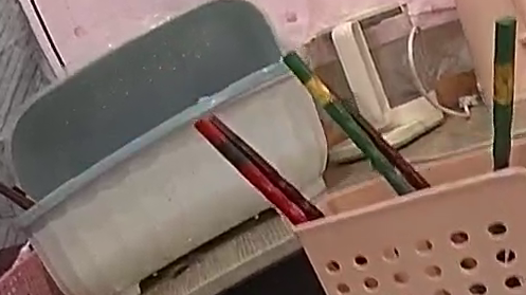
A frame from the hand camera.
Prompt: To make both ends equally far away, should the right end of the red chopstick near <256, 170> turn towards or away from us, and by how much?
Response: Turn it 5° away from us

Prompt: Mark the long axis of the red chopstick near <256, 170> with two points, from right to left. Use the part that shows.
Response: <312, 226> and <201, 116>

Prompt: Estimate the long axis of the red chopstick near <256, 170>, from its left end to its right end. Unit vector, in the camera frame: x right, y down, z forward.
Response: [0.69, 0.71, -0.11]

